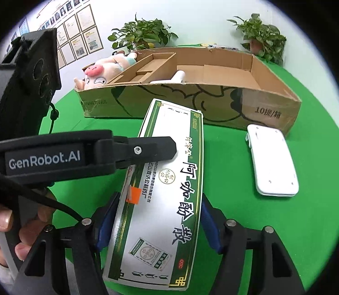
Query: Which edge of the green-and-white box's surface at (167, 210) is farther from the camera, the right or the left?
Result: the right edge
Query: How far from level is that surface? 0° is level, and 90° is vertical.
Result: 22°
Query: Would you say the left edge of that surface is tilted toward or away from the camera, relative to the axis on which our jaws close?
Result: toward the camera
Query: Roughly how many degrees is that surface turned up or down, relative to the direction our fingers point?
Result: up by 44°
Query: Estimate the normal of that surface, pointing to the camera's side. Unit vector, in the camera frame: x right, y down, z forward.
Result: (0.24, -0.54, -0.81)
